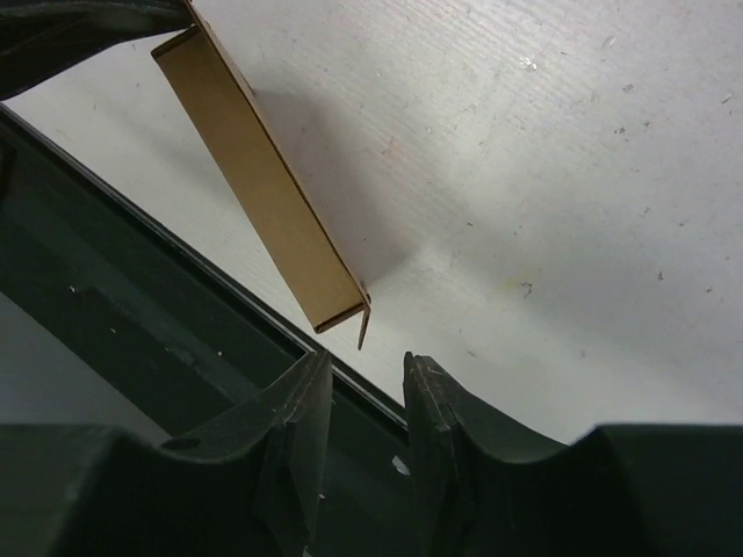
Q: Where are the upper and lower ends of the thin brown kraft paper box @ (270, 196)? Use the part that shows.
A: (165, 13) and (358, 349)
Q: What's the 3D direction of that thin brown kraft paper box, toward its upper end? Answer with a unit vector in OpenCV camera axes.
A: (-0.49, -0.87, -0.08)
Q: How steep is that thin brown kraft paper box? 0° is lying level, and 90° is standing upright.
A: 1°
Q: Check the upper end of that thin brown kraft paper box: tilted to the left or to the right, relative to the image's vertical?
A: Left
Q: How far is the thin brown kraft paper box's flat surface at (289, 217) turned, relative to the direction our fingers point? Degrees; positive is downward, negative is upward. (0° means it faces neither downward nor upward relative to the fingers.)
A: -43
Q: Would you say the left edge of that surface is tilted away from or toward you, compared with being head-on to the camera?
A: Away
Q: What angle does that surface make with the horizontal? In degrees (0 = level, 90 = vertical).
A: 17°
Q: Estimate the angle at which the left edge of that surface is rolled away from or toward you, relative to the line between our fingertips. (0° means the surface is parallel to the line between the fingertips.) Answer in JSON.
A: {"direction": "away", "degrees": 5}
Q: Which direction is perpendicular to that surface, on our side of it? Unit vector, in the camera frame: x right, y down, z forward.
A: (-0.08, 0.12, -0.99)
